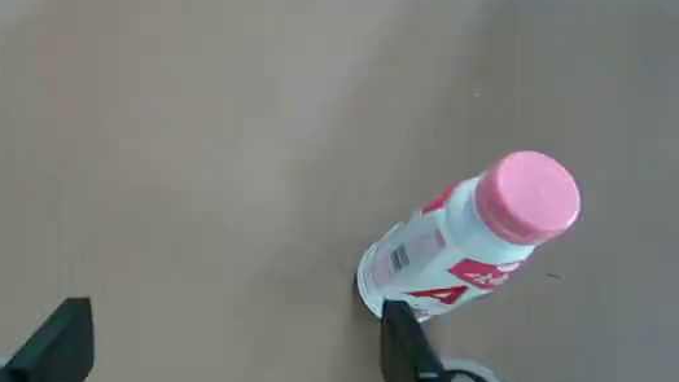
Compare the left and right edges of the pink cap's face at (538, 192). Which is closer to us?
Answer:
The left edge
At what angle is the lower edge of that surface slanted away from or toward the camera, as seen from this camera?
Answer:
22° toward the camera
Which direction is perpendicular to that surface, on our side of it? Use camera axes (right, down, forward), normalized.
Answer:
(0.20, -0.31, -0.93)
